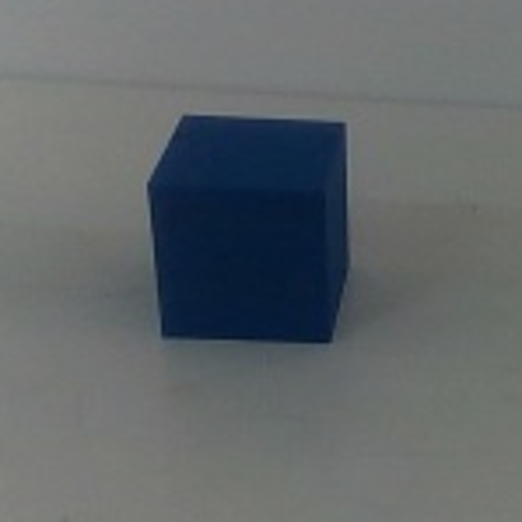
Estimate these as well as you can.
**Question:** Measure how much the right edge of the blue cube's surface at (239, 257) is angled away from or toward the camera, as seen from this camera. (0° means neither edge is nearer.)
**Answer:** Toward by 8 degrees

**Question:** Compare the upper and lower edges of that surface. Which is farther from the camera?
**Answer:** Lower

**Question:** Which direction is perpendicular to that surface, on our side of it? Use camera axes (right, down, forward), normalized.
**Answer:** (-0.11, 0.52, -0.85)

